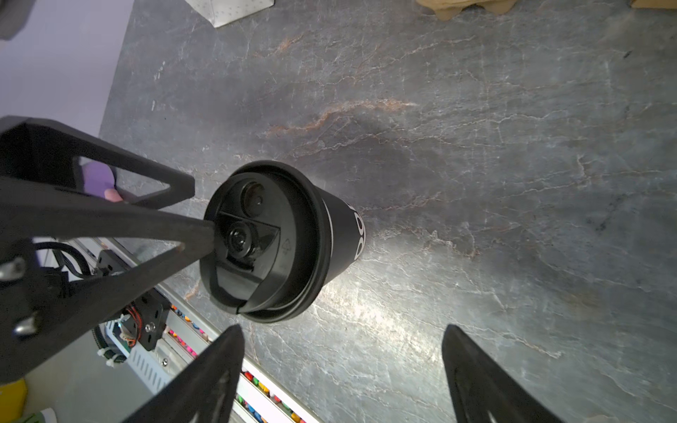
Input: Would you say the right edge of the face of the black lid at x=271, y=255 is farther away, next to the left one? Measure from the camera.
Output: no
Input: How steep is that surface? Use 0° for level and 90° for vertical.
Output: 4°
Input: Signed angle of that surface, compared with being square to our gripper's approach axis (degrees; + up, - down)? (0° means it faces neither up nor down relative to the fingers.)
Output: 31
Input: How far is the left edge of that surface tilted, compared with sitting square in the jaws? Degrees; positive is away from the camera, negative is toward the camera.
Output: 21
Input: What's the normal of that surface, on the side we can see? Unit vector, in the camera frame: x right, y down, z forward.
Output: (-0.36, -0.04, -0.93)
